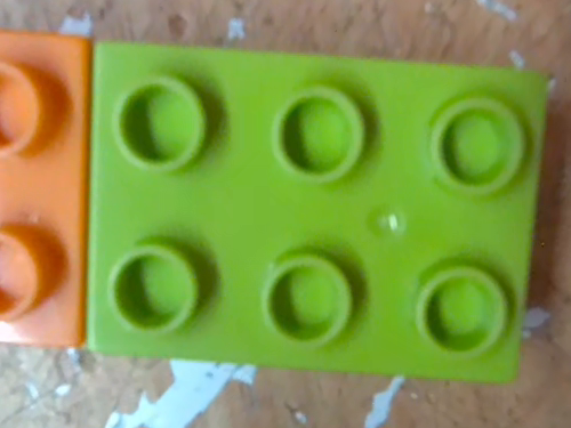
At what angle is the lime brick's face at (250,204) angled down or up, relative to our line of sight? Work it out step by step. Normal (right, down, forward): [-0.01, 0.12, -0.99]
Result: 6° down
